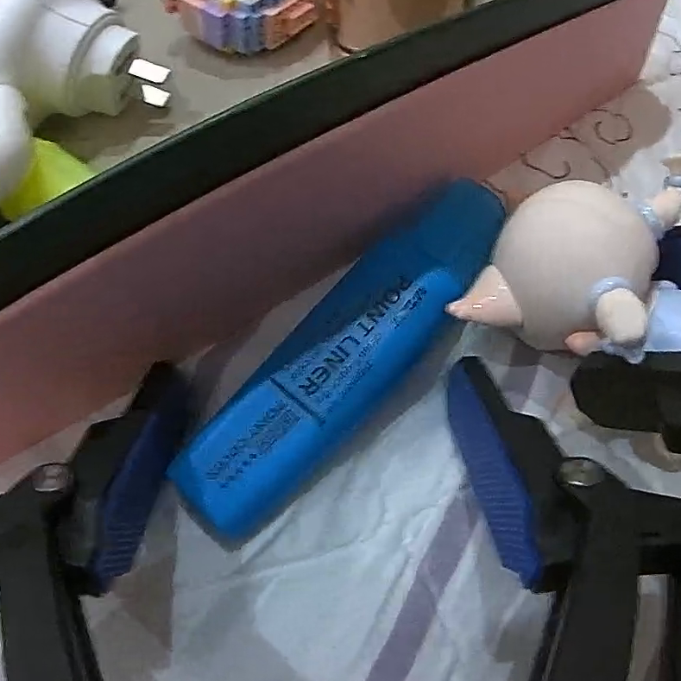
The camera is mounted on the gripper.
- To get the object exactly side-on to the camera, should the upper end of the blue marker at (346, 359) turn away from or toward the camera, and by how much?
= Turn it 19° toward the camera.
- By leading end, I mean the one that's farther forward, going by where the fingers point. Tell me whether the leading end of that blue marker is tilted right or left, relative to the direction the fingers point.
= Right.
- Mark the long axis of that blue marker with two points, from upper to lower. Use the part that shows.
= (485, 185) and (197, 523)
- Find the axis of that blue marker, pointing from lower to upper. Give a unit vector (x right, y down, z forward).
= [0.62, -0.72, 0.30]
